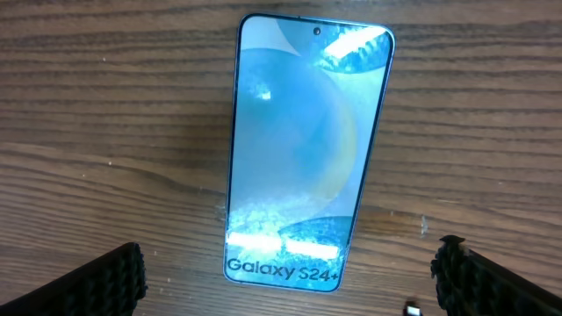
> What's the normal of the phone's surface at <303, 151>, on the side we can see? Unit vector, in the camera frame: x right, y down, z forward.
x=-0.04, y=0.32, z=-0.95
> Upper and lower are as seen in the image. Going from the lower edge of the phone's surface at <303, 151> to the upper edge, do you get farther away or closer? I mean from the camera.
closer
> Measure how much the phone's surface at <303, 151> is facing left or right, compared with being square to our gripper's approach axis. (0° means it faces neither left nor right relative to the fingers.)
left by 2°
